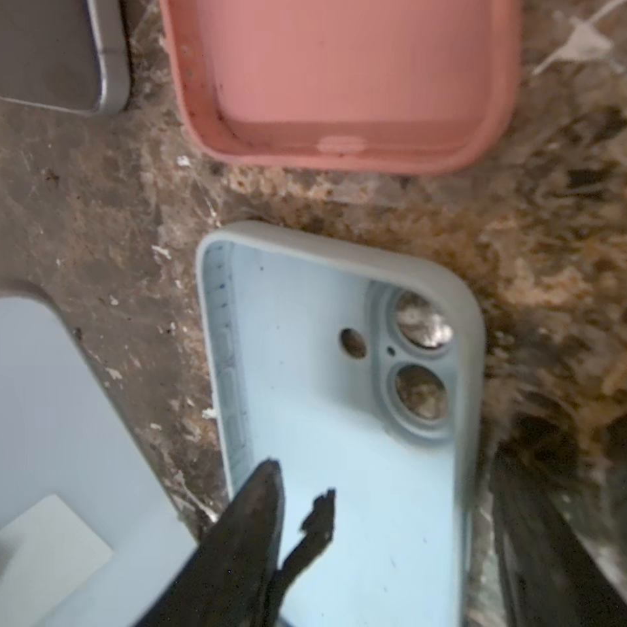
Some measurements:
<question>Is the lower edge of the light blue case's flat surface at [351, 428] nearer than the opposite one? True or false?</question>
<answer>False</answer>
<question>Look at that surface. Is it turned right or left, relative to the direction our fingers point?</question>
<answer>Left</answer>
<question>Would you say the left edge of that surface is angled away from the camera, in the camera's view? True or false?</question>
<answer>True</answer>
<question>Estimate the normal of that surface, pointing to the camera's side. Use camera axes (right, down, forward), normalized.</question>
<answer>x=-0.58, y=0.42, z=-0.69</answer>
